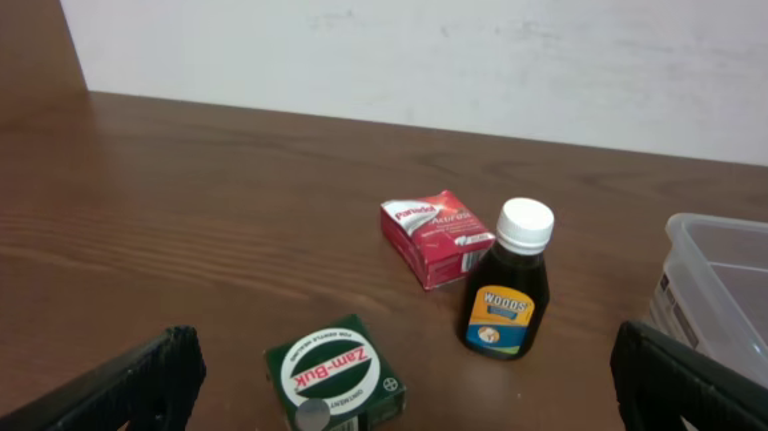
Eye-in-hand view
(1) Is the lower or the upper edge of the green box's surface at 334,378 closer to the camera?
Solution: Lower.
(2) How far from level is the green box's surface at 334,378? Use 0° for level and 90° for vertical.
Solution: 3°.
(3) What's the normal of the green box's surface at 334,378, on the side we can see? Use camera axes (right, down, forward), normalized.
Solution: [0.05, -0.79, -0.61]
